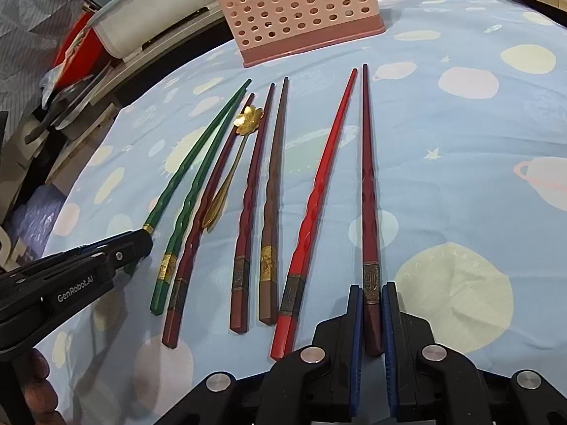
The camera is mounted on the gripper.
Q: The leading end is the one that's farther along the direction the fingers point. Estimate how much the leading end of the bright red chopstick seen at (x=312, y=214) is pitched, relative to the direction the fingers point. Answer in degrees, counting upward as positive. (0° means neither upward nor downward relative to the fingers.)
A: 39
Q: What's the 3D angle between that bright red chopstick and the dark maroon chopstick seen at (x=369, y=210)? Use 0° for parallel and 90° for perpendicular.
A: 7 degrees
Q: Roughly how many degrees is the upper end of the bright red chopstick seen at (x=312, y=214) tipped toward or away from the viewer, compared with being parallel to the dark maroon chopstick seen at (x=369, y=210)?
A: toward by 3 degrees
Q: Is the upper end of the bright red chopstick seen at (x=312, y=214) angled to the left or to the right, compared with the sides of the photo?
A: right
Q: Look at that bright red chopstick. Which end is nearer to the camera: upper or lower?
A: lower
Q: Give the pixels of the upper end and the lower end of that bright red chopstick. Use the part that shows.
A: (x=355, y=69) and (x=280, y=361)
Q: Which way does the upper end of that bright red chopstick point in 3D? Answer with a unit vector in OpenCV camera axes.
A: (0.26, -0.79, 0.56)
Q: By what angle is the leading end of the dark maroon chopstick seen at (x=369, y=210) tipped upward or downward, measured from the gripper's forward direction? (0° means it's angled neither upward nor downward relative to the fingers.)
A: up by 37 degrees
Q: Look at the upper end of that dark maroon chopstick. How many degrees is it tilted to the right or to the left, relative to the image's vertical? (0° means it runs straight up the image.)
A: left by 2 degrees
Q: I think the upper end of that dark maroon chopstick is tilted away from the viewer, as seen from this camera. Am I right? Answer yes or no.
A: yes
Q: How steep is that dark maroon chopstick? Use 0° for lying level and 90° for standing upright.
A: 1 degree
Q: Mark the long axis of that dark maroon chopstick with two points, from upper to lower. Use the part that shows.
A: (x=365, y=64) and (x=374, y=356)
